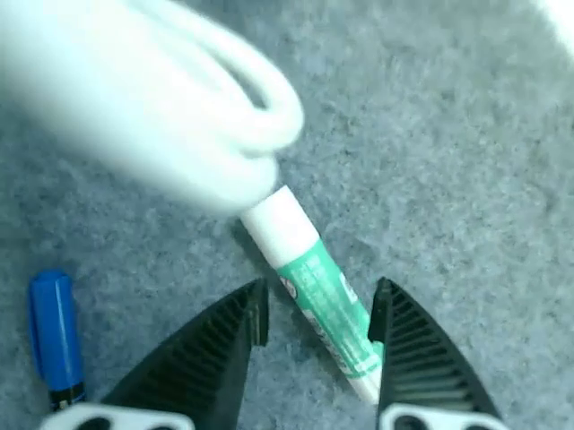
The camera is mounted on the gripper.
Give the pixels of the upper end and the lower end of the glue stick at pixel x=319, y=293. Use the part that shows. x=261, y=199 and x=384, y=398
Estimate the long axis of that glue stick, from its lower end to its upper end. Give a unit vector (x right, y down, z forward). (-0.52, -0.85, -0.13)
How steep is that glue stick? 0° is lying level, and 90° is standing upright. 1 deg
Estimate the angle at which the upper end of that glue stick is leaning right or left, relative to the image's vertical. left by 32 deg
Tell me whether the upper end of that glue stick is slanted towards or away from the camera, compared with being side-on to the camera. towards the camera
